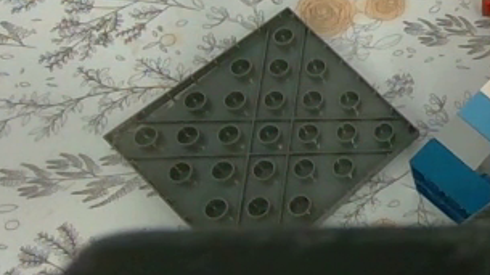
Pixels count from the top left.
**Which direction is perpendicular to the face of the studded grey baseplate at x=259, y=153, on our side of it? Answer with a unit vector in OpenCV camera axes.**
x=-0.27, y=-0.30, z=-0.91

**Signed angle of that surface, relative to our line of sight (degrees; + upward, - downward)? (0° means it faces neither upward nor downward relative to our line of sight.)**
17

